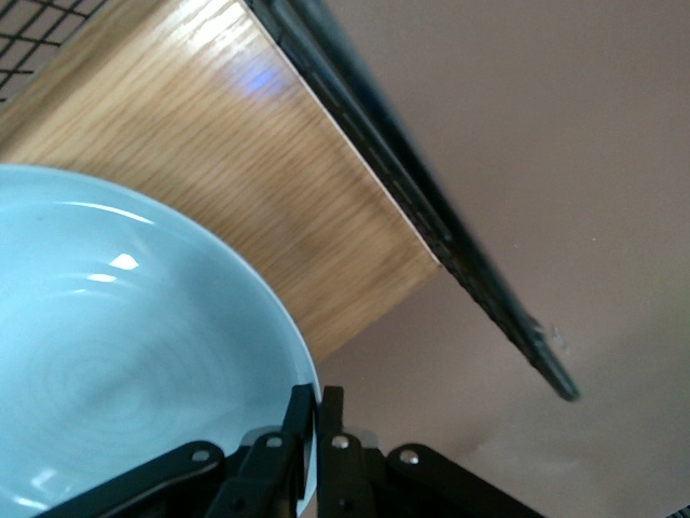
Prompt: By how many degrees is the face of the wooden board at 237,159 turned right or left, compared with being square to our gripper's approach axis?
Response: Right by 8 degrees

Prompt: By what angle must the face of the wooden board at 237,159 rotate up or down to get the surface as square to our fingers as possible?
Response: Turn it up by 18 degrees

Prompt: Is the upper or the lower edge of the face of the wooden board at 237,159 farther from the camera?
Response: The lower edge

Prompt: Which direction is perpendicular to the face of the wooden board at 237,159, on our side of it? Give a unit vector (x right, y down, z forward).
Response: x=0.14, y=0.40, z=-0.90

